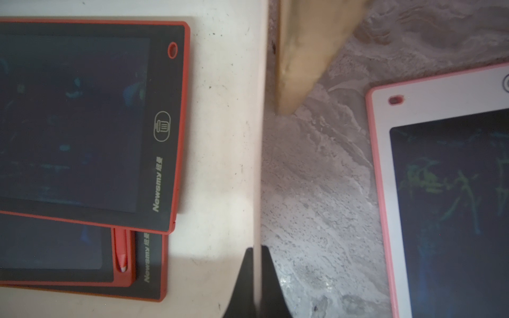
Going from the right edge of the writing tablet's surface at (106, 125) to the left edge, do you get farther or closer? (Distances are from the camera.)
farther
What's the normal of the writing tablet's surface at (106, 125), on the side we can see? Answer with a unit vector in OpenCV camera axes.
(-0.08, 0.02, -1.00)
